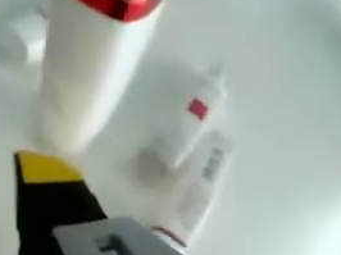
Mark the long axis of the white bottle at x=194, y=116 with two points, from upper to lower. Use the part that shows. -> x=225, y=68 and x=159, y=161
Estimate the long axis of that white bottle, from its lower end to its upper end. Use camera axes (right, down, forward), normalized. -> [0.50, -0.59, 0.64]
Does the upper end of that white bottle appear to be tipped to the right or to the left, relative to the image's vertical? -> right
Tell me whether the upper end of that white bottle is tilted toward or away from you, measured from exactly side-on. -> away
